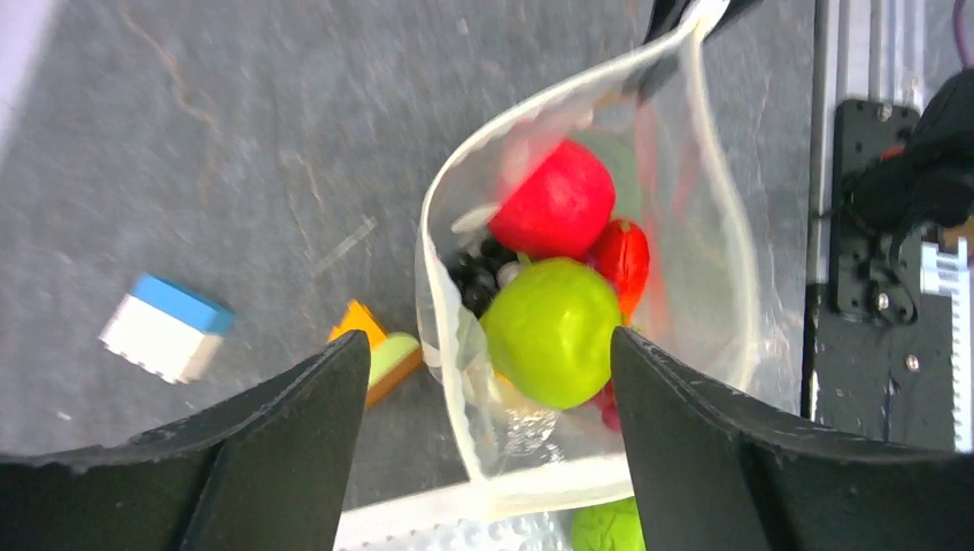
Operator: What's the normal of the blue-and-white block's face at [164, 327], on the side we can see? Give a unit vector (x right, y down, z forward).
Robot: x=0.01, y=-0.17, z=-0.99
